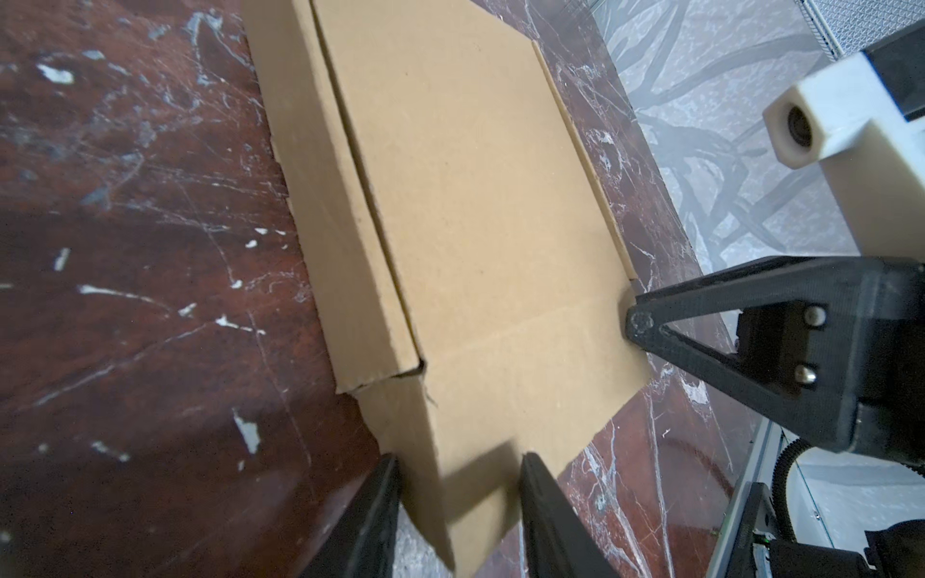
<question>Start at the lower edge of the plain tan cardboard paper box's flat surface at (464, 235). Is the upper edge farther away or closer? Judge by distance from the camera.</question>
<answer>Farther away</answer>
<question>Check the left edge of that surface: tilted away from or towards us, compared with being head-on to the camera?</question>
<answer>Towards us</answer>
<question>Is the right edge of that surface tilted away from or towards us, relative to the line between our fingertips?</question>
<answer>Away from us</answer>
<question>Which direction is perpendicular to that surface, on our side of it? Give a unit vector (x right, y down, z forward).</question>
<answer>[0.62, -0.30, -0.72]</answer>
